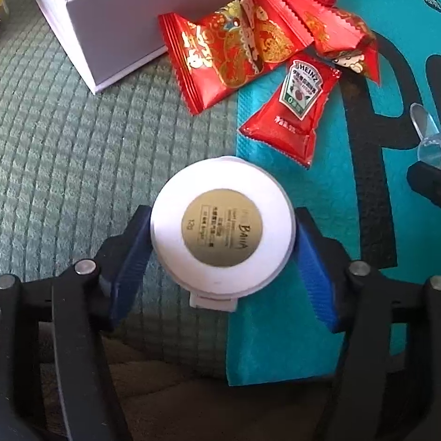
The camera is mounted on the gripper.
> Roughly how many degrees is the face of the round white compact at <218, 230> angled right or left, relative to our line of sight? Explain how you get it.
Normal (right, down, forward): (-0.05, -0.03, -1.00)
Result: 3° left
